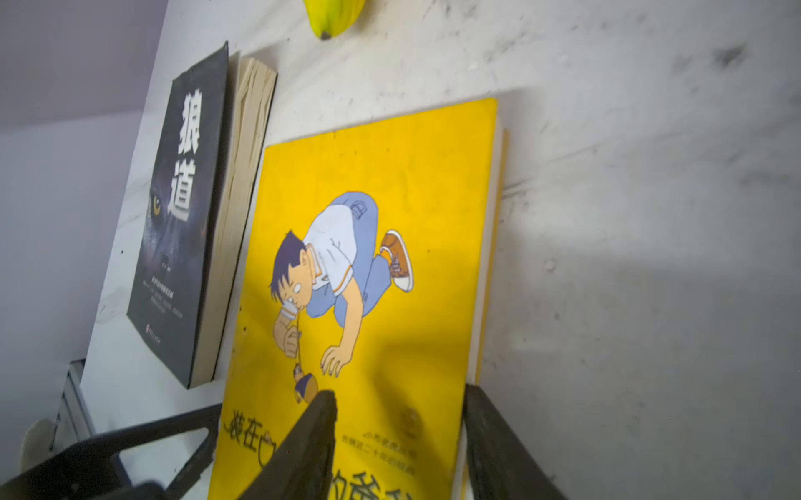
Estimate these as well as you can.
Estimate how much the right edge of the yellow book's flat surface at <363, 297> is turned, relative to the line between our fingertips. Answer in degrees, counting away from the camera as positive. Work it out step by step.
Normal (right, down, forward): [-0.53, -0.11, -0.84]
Line between the fingertips: [1.00, 0.01, 0.01]
Result: -33
